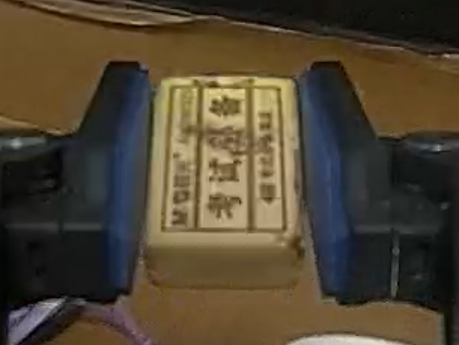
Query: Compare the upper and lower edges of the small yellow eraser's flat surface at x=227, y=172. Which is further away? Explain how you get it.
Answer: Normal (right, down, forward): [0.07, -0.38, -0.92]
Result: The upper edge.
